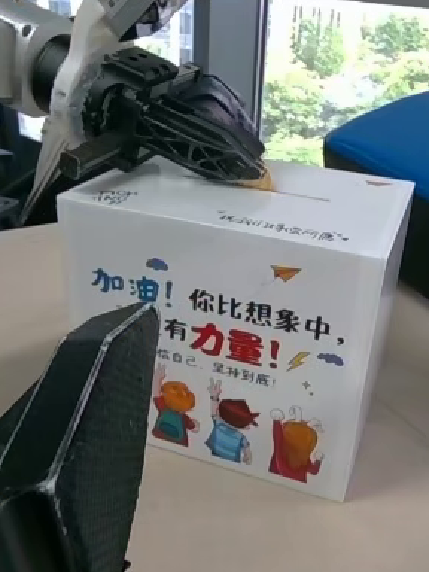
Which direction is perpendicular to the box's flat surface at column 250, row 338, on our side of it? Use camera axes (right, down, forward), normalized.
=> (-0.40, 0.37, -0.84)
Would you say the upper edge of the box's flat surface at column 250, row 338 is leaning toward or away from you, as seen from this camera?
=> Toward me
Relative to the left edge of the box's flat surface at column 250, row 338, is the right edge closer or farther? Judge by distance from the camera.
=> Closer
